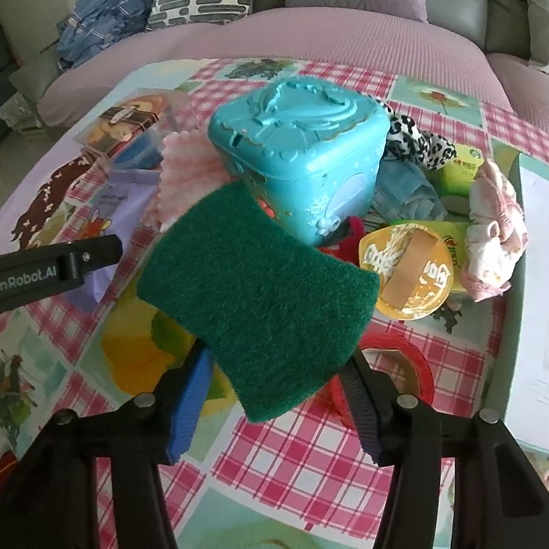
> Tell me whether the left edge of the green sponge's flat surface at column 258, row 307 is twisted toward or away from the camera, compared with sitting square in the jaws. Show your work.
Normal (right, down, forward): [-0.19, -0.33, -0.92]
Line between the fingertips: [1.00, 0.00, 0.01]
Result: Away.
